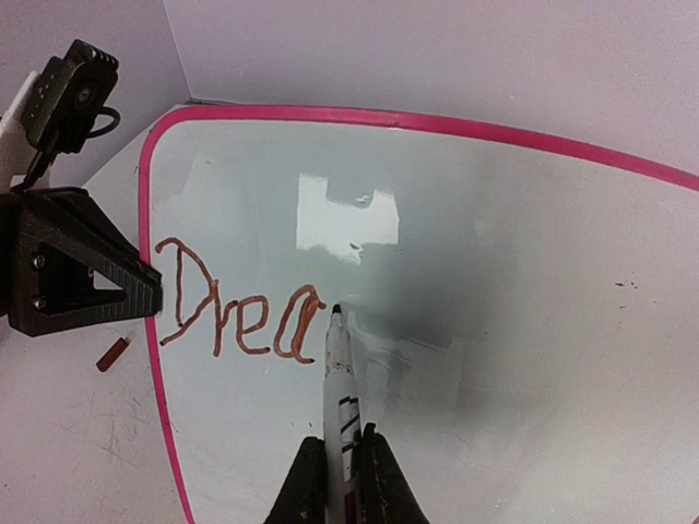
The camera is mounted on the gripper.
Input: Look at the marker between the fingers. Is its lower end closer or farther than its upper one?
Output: closer
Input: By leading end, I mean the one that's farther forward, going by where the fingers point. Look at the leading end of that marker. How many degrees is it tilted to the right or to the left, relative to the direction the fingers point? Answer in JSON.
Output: {"direction": "left", "degrees": 1}
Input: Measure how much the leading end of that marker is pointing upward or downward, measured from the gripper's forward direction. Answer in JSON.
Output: {"direction": "none", "degrees": 0}
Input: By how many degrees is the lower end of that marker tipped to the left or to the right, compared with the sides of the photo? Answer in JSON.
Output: {"direction": "right", "degrees": 2}
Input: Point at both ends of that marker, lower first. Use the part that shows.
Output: x=345, y=523 and x=338, y=305
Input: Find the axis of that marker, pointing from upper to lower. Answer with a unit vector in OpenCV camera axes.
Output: x=0.04, y=0.45, z=-0.89
